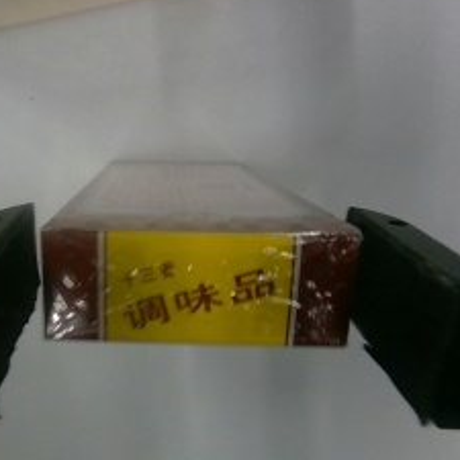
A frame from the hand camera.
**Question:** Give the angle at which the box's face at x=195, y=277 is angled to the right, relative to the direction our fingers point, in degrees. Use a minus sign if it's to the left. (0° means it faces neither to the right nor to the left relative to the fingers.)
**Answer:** -2

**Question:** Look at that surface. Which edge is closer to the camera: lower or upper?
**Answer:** upper

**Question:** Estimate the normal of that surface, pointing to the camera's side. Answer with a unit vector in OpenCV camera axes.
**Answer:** [0.16, 0.23, -0.96]

